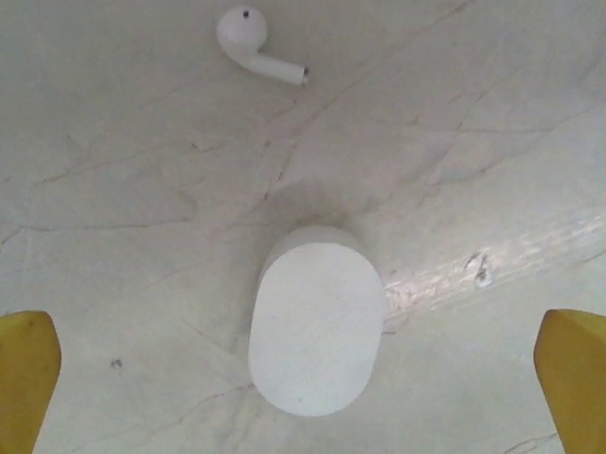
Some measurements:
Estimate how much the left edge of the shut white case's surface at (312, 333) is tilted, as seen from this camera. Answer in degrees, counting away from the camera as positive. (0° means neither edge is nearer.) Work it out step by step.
Normal (right, down, forward): x=0.04, y=0.28, z=-0.96
Result: -4
